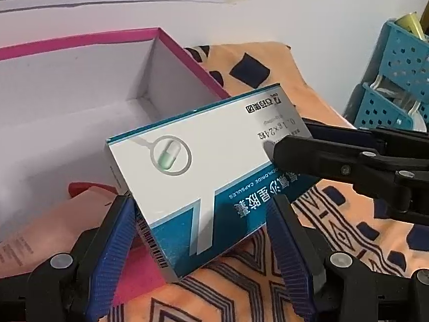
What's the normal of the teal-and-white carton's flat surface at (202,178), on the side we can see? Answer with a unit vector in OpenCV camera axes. (0.43, -0.36, -0.83)
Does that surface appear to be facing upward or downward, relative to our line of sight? Up.
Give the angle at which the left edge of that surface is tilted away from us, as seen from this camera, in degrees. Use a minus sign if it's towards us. -25
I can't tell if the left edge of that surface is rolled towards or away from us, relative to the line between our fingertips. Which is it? Towards.
